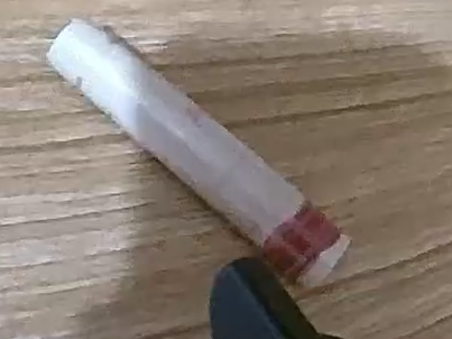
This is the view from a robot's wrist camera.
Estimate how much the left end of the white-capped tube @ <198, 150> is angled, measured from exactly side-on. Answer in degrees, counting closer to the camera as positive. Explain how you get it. Ends: left <58, 34>; right <334, 269>
Axis, right to left (right, down, forward): [-0.76, -0.64, 0.05]
Result: -6
